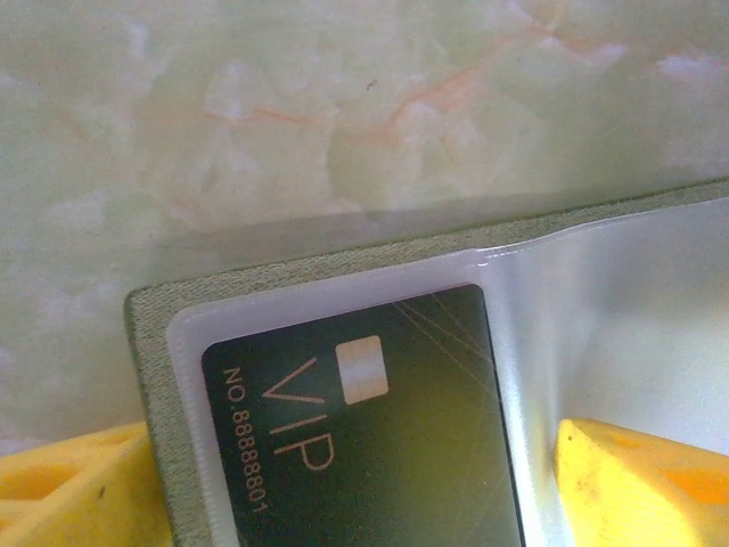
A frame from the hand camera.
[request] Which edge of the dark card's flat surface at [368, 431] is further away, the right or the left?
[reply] The right edge.
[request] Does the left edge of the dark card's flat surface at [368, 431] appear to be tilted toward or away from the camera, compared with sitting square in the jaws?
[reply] Toward the camera.
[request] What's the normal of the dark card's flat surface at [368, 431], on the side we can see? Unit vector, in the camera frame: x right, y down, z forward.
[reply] [0.27, -0.01, -0.96]
